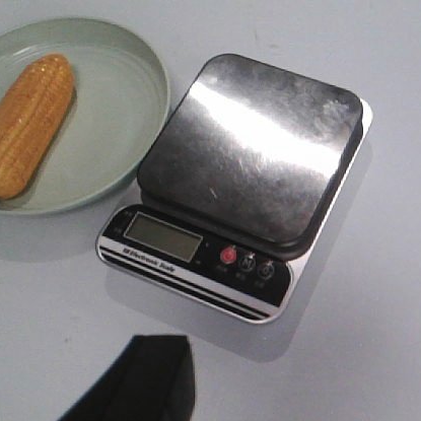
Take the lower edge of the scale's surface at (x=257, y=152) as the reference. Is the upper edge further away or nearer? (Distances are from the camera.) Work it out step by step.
Normal (right, down, forward): (-0.18, -0.44, -0.88)
Result: Further away.

